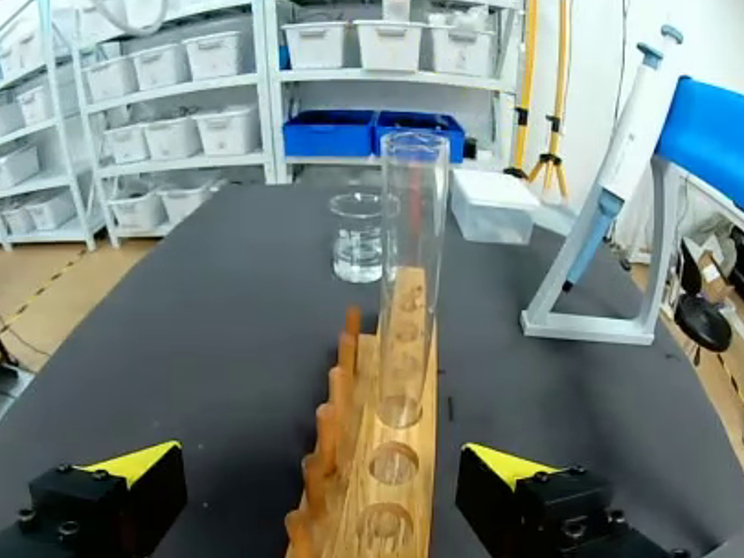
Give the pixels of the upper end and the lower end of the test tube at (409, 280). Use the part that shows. (414, 132) and (396, 427)
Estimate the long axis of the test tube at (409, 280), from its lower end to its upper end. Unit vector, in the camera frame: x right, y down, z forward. [0.01, -0.87, -0.50]
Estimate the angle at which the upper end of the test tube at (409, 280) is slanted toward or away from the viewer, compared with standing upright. away from the viewer by 2 degrees
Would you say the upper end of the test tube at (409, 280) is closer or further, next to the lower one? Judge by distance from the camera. closer
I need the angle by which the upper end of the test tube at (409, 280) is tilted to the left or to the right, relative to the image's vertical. to the right by 4 degrees
